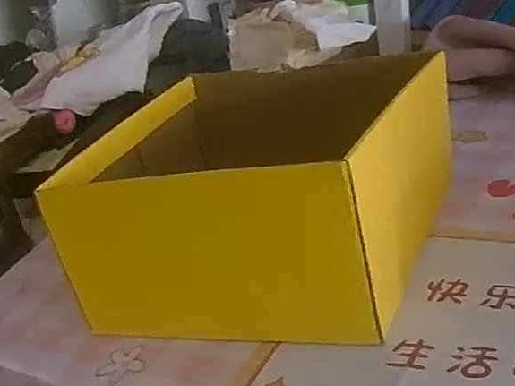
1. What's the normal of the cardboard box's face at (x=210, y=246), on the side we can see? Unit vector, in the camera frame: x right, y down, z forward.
(-0.45, 0.47, -0.76)
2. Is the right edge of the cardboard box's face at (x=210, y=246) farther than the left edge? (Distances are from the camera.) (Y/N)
N
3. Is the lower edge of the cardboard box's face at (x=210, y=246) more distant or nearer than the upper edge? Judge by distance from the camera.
More distant.
